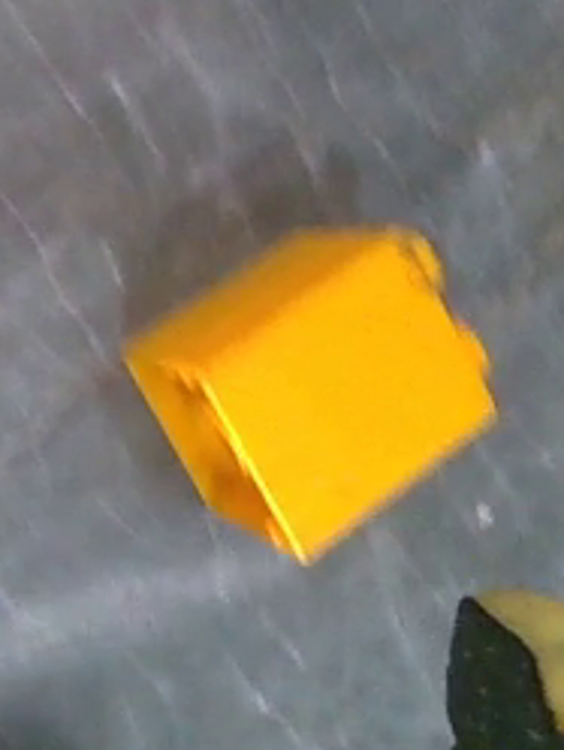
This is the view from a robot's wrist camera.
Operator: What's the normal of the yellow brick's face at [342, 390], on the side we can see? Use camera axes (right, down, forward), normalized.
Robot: (0.46, 0.09, -0.89)
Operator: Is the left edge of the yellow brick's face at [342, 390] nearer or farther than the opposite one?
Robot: Nearer
